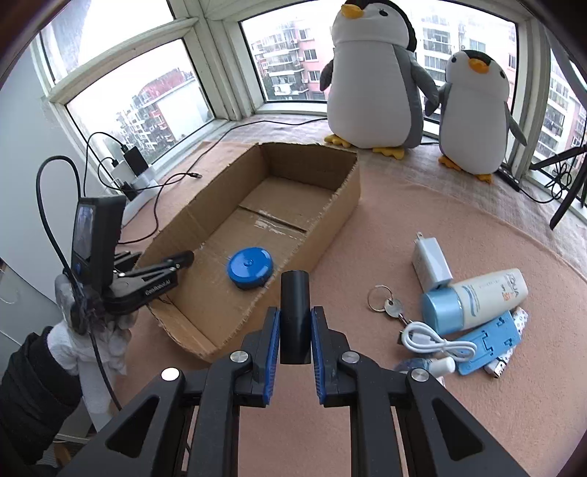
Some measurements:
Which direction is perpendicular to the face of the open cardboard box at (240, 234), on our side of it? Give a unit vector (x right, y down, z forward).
(-0.23, -0.62, -0.75)
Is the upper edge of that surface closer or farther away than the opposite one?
Farther away.
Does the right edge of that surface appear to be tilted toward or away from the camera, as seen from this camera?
Toward.
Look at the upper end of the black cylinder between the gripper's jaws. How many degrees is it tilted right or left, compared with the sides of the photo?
3 degrees left.
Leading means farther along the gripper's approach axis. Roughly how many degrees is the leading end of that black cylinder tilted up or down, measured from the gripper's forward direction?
51 degrees up.
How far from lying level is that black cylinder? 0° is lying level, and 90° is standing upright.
11 degrees.
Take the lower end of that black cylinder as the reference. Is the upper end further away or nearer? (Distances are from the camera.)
Further away.
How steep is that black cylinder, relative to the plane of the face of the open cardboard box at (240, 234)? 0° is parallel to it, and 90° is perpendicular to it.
11 degrees.
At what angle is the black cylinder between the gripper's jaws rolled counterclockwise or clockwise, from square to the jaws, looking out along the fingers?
4 degrees counterclockwise.
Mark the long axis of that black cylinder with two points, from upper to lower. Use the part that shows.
(292, 270) and (297, 365)
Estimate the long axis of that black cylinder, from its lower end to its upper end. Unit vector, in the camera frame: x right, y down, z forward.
(-0.05, -0.87, 0.48)
